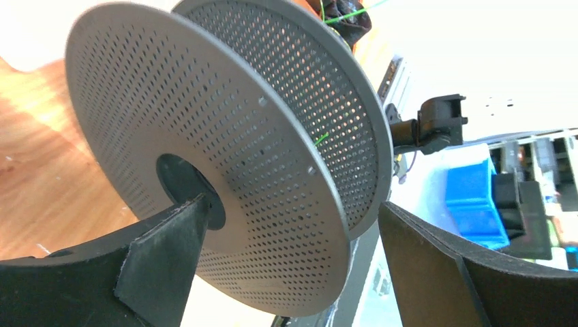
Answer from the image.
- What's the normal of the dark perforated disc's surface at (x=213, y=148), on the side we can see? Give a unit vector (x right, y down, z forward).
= (-0.52, 0.52, -0.68)
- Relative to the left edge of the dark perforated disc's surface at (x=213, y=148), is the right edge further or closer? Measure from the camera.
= Closer.
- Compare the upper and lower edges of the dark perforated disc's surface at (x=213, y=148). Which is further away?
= Lower.
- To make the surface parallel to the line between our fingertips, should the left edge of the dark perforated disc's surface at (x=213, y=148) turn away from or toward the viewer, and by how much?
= Turn it 30° toward the viewer.
